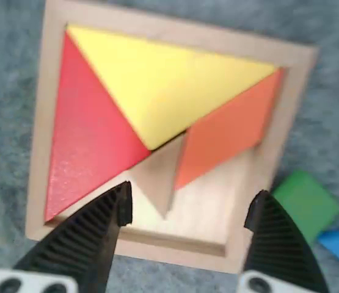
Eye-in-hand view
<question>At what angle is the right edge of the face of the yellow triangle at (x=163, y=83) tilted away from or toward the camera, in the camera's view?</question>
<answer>Away from the camera by 1°</answer>
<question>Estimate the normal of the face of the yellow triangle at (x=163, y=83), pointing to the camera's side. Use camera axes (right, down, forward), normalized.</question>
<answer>[0.04, 0.25, -0.97]</answer>
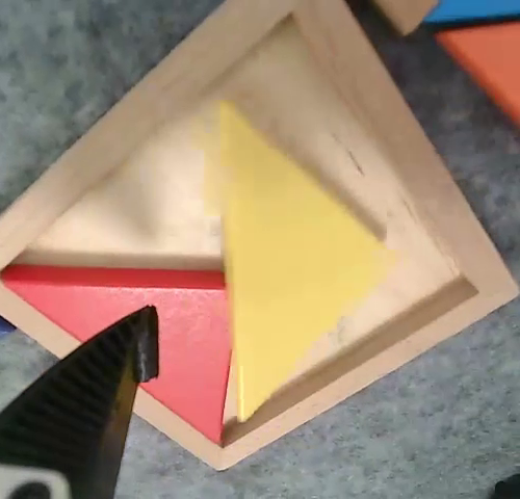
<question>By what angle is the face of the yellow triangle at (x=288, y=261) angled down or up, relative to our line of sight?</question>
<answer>Down by 28°</answer>
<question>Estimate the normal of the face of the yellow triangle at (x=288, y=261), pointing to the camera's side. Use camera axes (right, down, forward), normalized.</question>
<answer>[0.27, 0.42, -0.87]</answer>
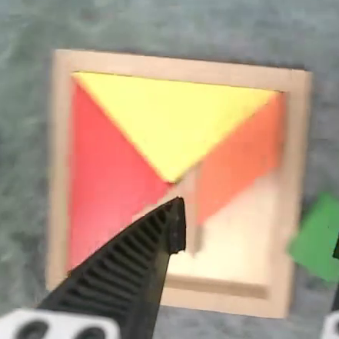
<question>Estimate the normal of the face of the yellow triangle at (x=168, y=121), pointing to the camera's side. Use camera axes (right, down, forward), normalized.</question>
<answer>[-0.16, 0.10, -0.98]</answer>
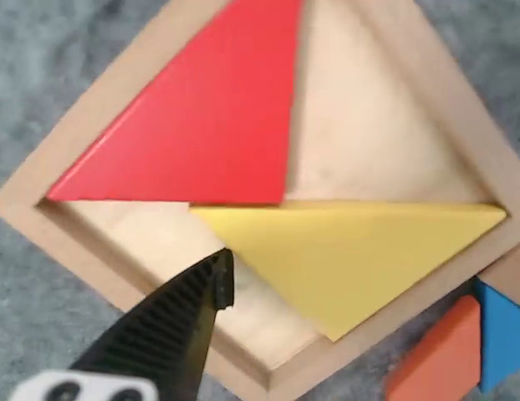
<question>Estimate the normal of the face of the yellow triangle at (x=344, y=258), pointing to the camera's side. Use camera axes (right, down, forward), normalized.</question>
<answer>[0.02, 0.36, -0.93]</answer>
